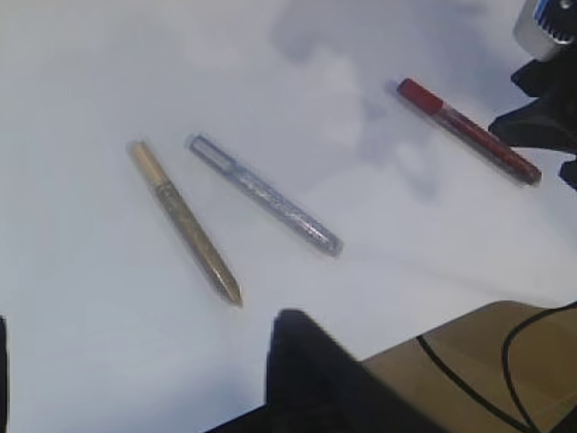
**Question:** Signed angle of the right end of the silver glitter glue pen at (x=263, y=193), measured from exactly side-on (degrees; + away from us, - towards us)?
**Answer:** 10

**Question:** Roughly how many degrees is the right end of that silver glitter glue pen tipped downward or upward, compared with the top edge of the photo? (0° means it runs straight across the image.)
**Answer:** 37 degrees down

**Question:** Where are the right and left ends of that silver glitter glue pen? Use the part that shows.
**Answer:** (x=340, y=251) and (x=190, y=139)

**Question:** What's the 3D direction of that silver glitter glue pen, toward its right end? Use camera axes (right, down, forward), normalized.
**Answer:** x=0.77, y=0.59, z=0.22

